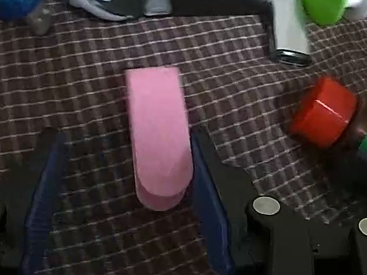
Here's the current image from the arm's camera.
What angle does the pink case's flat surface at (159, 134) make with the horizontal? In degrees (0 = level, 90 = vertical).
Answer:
14°
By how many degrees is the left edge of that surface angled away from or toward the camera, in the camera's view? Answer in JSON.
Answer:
{"direction": "toward", "degrees": 4}
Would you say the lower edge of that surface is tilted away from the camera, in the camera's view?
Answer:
No
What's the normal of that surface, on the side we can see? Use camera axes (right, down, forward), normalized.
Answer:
[0.12, -0.19, -0.97]
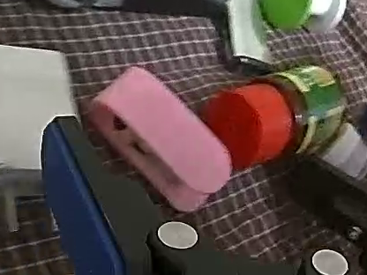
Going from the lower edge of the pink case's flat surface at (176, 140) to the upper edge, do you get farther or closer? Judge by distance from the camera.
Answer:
Farther
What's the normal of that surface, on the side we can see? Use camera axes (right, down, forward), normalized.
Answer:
[0.37, -0.32, -0.87]
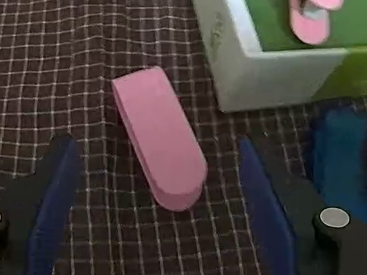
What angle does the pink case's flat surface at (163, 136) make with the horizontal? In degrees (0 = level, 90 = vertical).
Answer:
2°
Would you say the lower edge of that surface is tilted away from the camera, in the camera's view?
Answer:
No
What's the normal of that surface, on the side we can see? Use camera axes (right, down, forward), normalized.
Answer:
[0.12, -0.35, -0.93]
